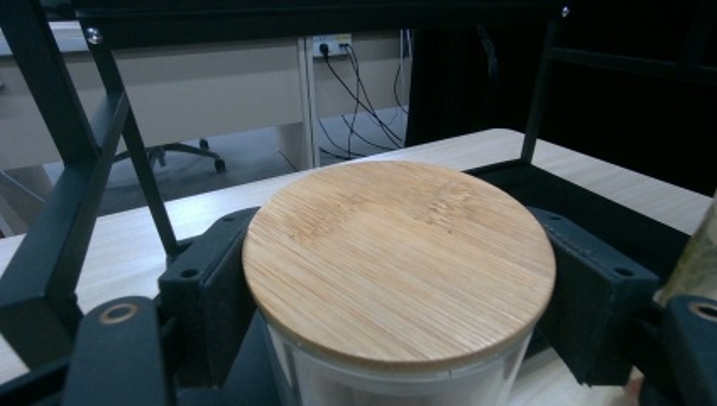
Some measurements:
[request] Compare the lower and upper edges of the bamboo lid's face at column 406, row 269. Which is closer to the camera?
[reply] the lower edge
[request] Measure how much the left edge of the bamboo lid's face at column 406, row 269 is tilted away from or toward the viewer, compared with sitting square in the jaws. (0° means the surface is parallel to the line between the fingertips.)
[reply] 0°
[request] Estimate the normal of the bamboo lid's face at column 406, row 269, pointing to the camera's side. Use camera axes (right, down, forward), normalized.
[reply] x=0.00, y=-0.79, z=-0.62
